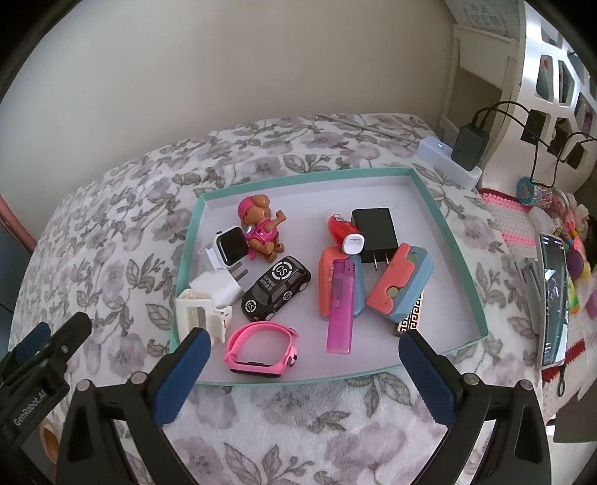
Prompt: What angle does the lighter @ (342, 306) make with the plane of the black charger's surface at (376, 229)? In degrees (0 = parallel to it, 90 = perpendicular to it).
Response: 2°

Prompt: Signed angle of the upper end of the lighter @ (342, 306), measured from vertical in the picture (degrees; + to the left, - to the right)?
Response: -3

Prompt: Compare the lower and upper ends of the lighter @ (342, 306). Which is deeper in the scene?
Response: Upper

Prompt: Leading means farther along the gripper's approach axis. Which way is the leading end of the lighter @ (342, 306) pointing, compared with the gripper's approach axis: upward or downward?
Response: Up

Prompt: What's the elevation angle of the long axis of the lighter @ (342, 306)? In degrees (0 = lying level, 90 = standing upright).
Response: 2°

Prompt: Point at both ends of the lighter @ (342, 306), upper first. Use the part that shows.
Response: (343, 258) and (339, 354)

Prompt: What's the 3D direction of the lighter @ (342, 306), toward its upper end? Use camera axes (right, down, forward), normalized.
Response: (0.11, -0.84, 0.53)

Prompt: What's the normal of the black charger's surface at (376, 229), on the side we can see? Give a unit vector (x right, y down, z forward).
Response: (-0.07, -0.51, -0.86)

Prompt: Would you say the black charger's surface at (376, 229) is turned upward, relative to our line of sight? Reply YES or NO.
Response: YES

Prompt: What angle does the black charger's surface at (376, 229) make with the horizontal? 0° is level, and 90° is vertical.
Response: 6°

